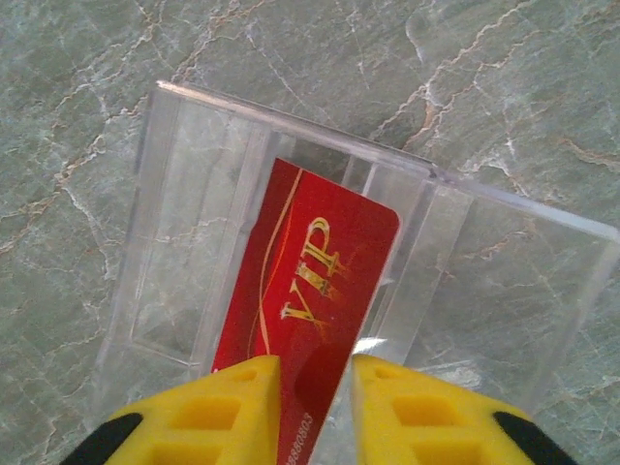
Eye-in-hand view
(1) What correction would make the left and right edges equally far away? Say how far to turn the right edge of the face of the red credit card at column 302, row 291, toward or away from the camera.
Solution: turn it 45 degrees away from the camera
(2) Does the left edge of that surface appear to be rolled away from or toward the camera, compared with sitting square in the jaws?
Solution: away
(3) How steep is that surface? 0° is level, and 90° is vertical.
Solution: 38 degrees
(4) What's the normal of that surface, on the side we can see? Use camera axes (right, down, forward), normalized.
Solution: x=-0.69, y=-0.06, z=-0.72
